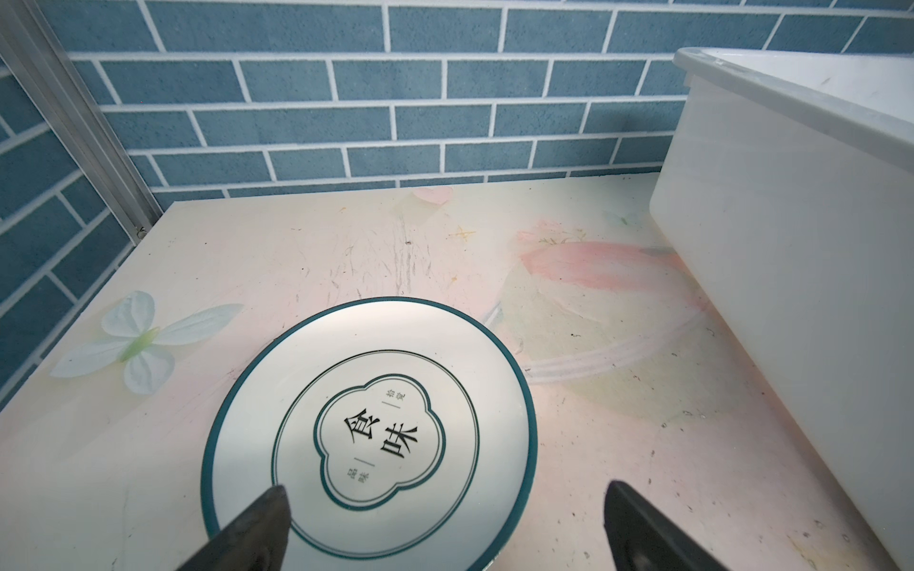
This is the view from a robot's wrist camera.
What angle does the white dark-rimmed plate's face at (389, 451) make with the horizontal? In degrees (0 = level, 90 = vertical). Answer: 1 degree
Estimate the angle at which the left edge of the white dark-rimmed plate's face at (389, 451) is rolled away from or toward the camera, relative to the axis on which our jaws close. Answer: 0 degrees
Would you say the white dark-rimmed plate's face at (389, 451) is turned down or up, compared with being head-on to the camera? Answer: up
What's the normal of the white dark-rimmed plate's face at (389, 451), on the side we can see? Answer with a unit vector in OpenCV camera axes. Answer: (0.02, -0.76, -0.65)
